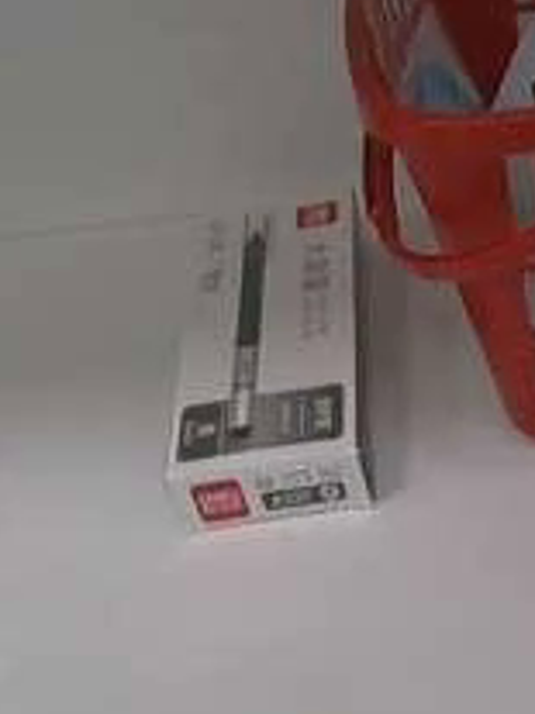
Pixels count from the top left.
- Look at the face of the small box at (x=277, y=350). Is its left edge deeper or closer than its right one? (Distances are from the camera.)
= deeper
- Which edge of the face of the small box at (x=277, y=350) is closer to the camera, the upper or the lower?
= the lower edge
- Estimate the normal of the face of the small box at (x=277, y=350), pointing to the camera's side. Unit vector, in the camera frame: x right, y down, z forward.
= x=-0.25, y=-0.79, z=-0.56
